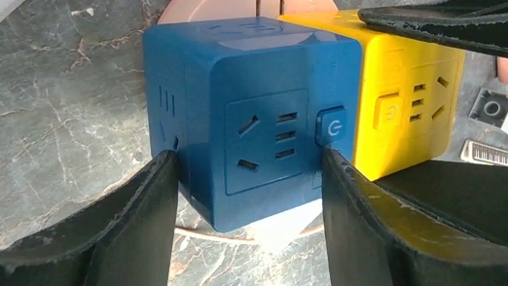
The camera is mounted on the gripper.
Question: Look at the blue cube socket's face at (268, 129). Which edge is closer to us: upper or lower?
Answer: Upper.

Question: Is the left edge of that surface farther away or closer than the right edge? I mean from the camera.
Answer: Closer.

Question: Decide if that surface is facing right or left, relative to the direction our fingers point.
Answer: Right.

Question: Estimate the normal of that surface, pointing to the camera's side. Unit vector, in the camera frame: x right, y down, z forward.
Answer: [0.52, 0.33, -0.79]

